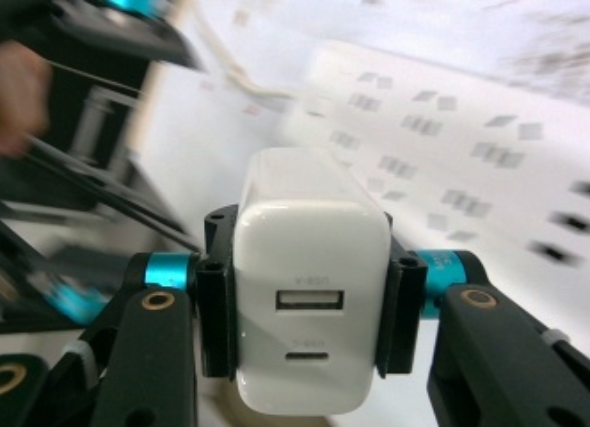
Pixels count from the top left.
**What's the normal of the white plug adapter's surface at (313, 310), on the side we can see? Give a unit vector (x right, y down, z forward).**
(0.08, 0.30, -0.95)

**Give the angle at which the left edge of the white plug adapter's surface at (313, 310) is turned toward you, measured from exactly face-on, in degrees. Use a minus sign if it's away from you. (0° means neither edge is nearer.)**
8

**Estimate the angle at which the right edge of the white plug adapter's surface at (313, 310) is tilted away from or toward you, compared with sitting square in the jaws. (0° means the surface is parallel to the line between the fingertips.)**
toward me by 2 degrees

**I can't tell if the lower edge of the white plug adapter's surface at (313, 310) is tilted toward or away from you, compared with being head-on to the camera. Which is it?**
away from me

